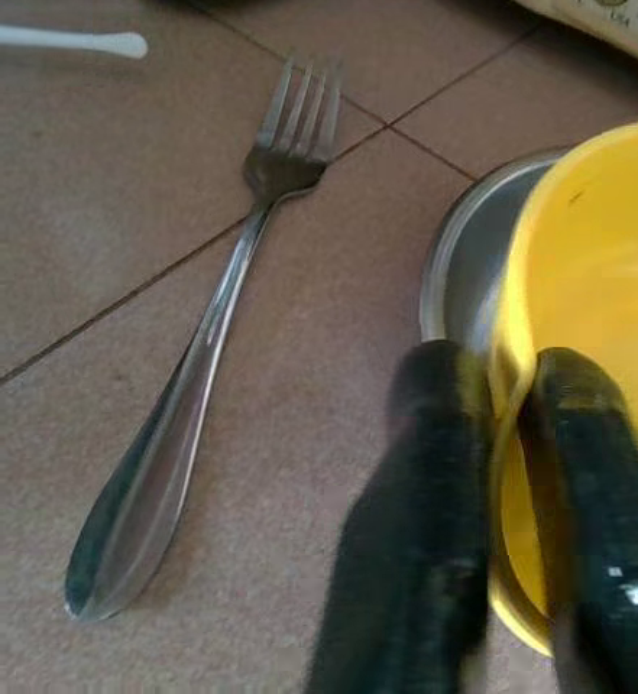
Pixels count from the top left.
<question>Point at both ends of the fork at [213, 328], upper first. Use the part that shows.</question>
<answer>[321, 69] and [93, 621]</answer>
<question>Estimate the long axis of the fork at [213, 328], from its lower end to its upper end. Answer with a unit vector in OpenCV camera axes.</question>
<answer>x=0.22, y=-0.81, z=0.54</answer>
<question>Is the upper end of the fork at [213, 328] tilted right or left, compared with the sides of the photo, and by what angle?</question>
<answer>right by 22°</answer>
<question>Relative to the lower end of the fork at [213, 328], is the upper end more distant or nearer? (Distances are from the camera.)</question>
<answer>more distant</answer>
